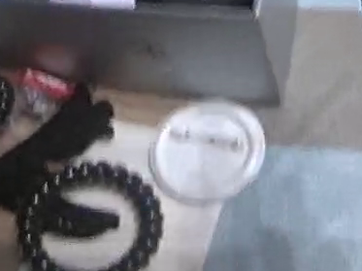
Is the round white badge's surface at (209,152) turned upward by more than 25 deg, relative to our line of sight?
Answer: Nope
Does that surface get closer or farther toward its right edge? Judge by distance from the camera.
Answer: Closer
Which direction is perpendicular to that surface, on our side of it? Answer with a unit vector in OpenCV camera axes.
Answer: x=-0.25, y=-0.30, z=-0.92
